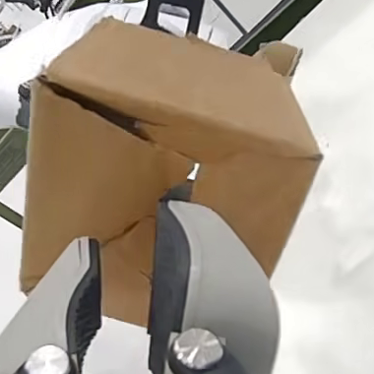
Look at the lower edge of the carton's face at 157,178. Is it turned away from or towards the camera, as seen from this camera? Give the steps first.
Normal (right, down, forward): (-0.01, 0.40, -0.92)
Result: away

